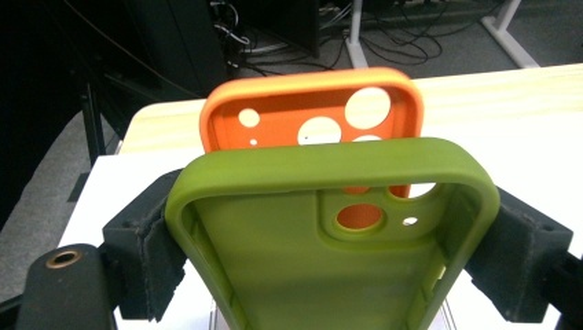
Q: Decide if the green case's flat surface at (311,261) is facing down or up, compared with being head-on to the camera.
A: Down.
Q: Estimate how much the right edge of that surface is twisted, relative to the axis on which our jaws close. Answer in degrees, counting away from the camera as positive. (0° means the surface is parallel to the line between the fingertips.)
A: 1
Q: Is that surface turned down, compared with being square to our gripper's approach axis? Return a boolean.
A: True
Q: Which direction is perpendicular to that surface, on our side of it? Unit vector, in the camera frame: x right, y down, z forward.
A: (0.03, 0.59, -0.81)
